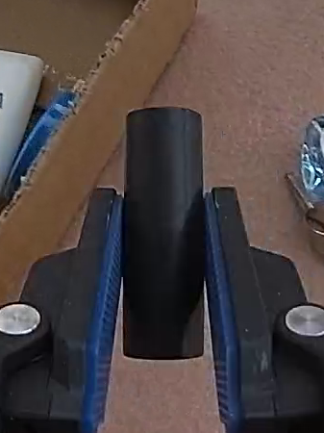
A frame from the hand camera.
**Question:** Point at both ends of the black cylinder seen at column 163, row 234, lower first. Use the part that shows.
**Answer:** column 159, row 359 and column 168, row 108

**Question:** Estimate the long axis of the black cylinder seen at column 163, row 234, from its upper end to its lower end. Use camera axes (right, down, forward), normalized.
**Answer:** [-0.04, 1.00, -0.03]

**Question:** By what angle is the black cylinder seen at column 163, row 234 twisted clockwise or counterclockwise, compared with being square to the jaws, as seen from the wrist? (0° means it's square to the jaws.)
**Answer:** Clockwise by 2°

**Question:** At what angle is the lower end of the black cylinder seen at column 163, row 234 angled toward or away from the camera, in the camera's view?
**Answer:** 0°

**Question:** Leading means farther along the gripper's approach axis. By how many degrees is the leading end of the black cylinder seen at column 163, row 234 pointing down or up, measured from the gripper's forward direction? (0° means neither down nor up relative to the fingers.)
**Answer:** Up by 58°

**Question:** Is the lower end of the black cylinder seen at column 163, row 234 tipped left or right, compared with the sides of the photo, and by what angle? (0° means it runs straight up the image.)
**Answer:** Left by 2°

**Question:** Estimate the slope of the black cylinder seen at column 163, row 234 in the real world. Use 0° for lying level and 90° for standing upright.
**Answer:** 19°

